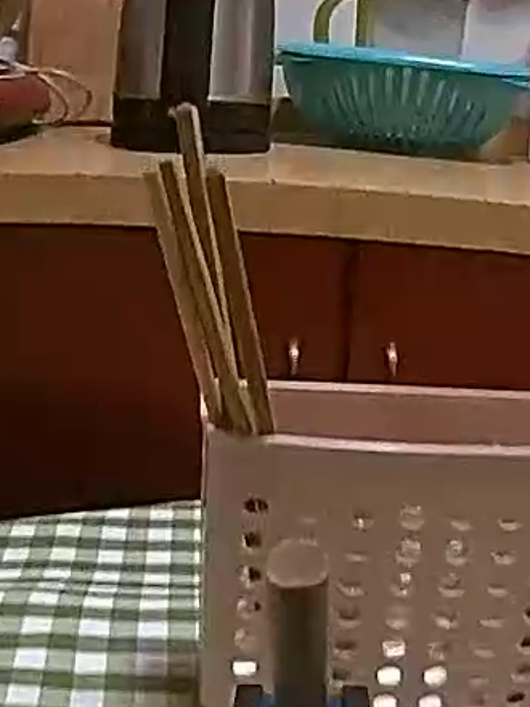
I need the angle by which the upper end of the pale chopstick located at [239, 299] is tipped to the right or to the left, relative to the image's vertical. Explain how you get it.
Ends: upper [211, 165]; lower [267, 433]
Result: 12 degrees left

